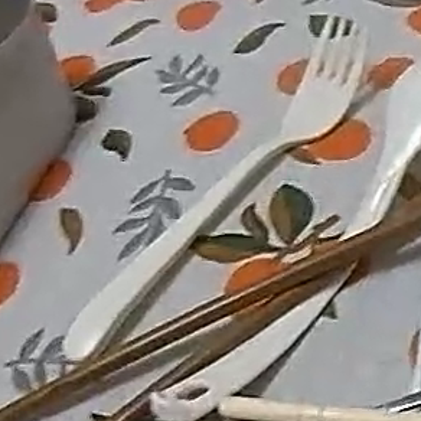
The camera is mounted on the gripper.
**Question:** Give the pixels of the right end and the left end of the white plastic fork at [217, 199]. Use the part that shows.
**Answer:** [379, 52] and [68, 357]

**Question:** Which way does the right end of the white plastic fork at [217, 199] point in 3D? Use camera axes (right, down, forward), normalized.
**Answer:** x=0.69, y=-0.64, z=0.35

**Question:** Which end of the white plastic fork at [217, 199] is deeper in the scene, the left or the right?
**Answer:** the right end

